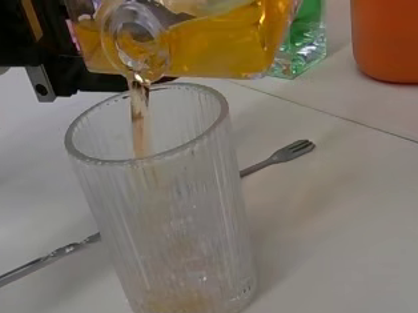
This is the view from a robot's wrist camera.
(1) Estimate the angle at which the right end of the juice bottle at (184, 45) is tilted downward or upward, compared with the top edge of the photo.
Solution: 0 degrees
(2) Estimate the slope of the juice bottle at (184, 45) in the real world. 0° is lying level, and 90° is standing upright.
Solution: 9 degrees
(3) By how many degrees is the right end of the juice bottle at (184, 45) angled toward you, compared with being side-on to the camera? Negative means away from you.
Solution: 2
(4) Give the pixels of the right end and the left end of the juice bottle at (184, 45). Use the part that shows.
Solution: (293, 46) and (72, 45)
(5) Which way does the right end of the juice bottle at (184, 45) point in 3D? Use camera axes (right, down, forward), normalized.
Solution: (1.00, -0.01, 0.00)
